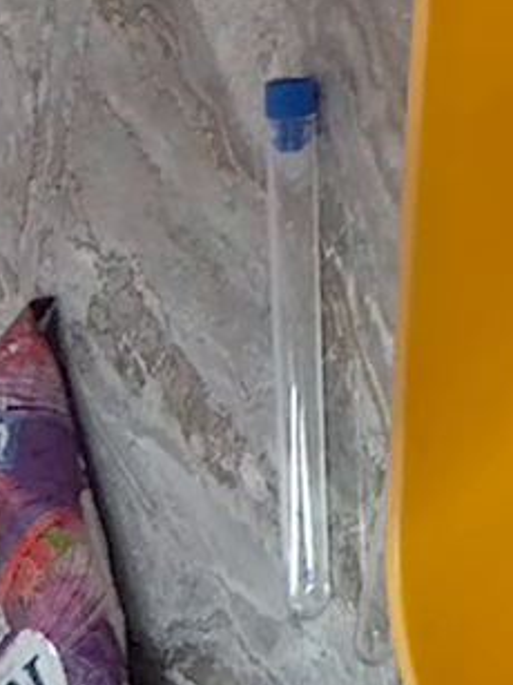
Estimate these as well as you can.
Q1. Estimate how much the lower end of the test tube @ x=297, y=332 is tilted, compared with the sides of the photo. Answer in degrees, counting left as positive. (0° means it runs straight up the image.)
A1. -2

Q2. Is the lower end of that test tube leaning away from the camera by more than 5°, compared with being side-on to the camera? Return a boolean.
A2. true

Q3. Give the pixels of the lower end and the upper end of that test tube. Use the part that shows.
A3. x=309, y=610 and x=287, y=77

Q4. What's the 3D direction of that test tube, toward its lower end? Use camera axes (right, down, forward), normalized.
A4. x=0.09, y=0.97, z=0.23

